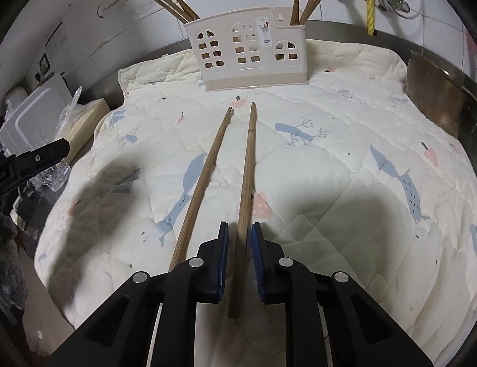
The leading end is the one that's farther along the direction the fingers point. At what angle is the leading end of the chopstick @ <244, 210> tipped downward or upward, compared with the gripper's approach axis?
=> Upward by 37°
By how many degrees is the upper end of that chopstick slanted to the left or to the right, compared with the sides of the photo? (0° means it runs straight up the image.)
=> To the right by 6°
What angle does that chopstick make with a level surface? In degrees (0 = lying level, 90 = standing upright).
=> 0°
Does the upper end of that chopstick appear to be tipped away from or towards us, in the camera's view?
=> Away from us
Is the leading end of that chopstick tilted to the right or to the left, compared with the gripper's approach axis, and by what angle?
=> To the right by 7°
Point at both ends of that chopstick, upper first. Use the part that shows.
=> <254, 102> and <233, 318>
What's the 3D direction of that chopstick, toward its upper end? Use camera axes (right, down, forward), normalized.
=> x=0.10, y=-0.79, z=0.61
